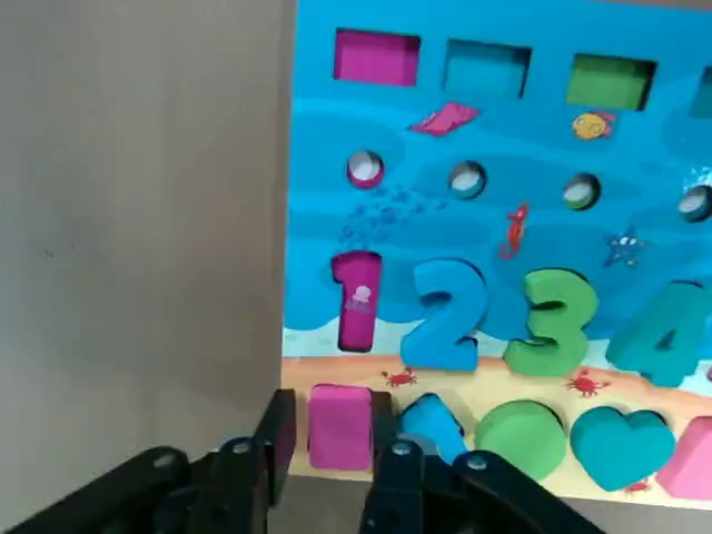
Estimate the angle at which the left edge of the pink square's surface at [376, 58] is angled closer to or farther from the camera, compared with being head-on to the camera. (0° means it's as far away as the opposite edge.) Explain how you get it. Normal (right, down, forward): [0.00, 0.29, -0.96]
Result: closer by 2°
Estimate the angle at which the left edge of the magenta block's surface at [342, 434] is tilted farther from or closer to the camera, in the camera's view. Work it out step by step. Normal (right, down, forward): [-0.04, 0.23, -0.97]
Result: farther by 5°
